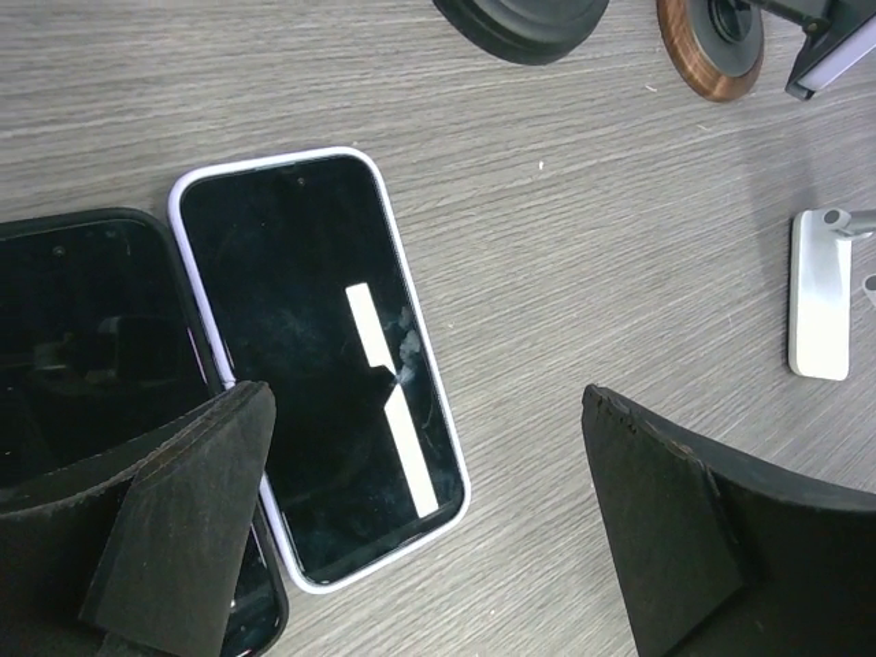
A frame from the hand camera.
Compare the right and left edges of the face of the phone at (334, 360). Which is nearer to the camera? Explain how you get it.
Normal (right, down, forward): [0.48, -0.03, -0.88]
Result: the left edge

